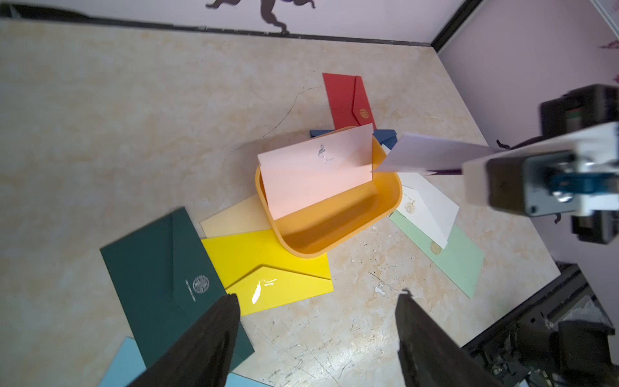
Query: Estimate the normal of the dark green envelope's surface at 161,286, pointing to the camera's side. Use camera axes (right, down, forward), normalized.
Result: (0.26, -0.32, -0.91)
